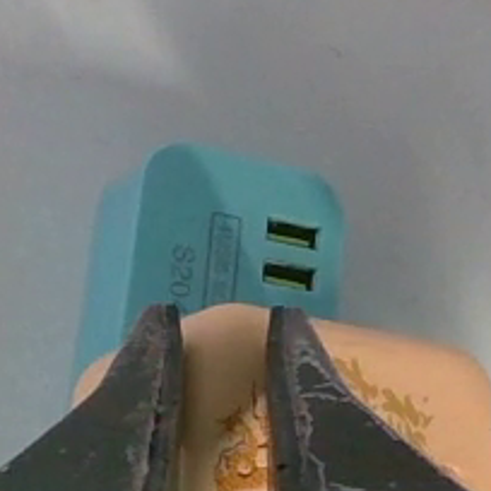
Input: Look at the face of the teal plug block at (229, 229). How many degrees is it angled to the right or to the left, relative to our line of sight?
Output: Right by 23°.
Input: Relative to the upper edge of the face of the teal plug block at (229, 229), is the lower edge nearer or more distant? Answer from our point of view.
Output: Nearer.
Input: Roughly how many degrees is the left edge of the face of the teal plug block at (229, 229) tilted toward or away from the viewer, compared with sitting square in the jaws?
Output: Toward by 23°.
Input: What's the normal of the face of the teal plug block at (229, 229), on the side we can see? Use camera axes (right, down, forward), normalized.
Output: x=0.40, y=-0.19, z=-0.90
